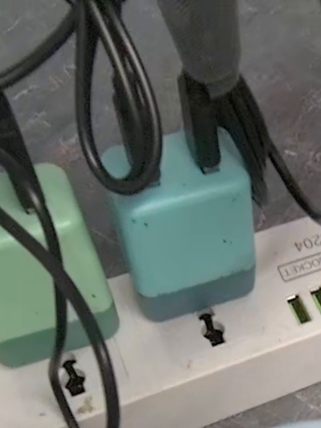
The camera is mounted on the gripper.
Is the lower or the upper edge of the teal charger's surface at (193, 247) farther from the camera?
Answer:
The lower edge.
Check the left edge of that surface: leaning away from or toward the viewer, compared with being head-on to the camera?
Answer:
Toward the viewer.
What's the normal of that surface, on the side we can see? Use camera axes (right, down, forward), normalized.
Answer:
(0.28, 0.60, -0.75)
